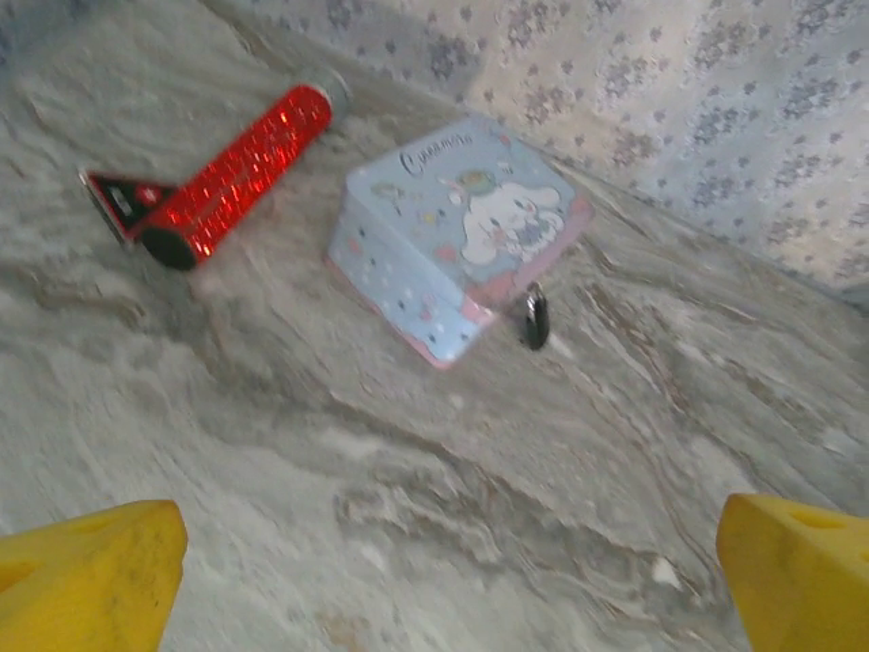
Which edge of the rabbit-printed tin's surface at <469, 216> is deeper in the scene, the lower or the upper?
Upper.
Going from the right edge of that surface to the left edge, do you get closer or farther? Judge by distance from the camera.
Closer.
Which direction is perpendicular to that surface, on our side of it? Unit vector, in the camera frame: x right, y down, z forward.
(0.38, -0.53, -0.76)
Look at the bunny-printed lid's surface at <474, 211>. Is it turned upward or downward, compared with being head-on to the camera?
Up.
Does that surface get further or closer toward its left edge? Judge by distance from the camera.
Closer.
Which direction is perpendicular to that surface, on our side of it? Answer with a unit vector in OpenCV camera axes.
(0.38, -0.53, -0.76)
